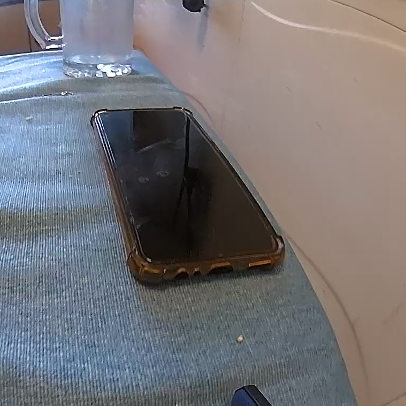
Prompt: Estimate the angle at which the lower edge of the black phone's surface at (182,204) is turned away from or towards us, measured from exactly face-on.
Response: 49° towards.

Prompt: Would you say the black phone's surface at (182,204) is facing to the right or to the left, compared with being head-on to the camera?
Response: Right.

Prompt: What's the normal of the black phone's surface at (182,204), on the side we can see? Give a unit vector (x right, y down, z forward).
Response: (0.20, -0.75, -0.63)

